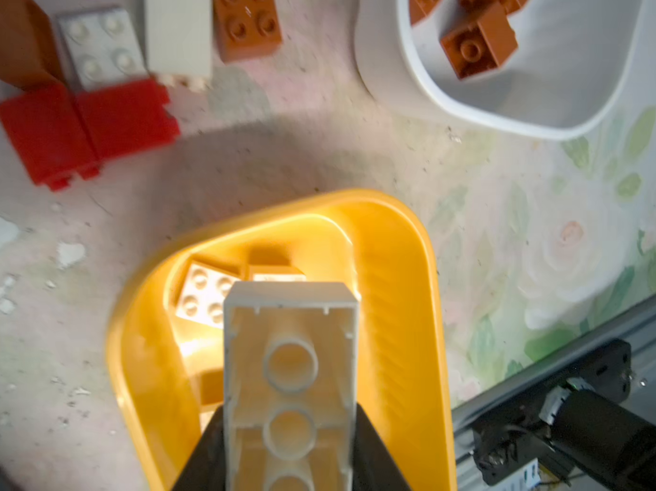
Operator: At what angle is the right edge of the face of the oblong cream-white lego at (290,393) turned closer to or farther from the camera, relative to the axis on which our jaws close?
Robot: farther by 2 degrees
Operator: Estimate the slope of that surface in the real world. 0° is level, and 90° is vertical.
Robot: 15 degrees
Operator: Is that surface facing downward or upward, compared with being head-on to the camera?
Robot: down
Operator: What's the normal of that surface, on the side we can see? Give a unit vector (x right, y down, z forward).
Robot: x=0.18, y=0.12, z=-0.98
